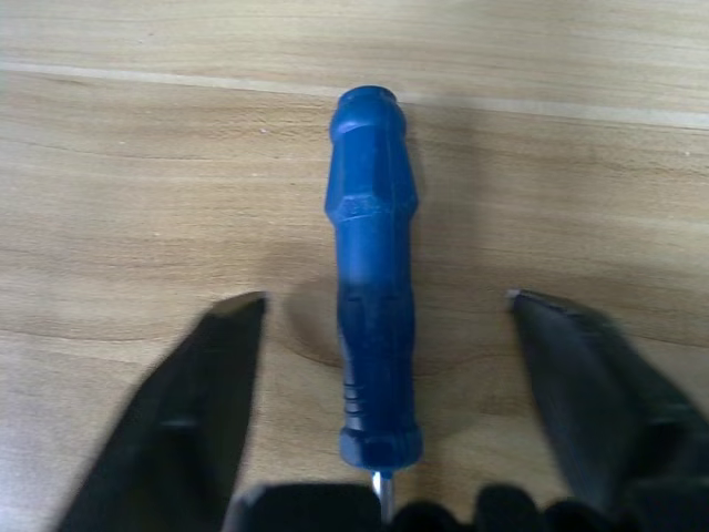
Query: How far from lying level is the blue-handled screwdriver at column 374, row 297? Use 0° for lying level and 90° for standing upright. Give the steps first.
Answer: Ends: upper column 365, row 86; lower column 383, row 520
Axis, lower to upper (right, down, forward): (-0.03, -0.98, 0.17)
Up: (-0.09, -0.23, -0.97)
Result: 4°
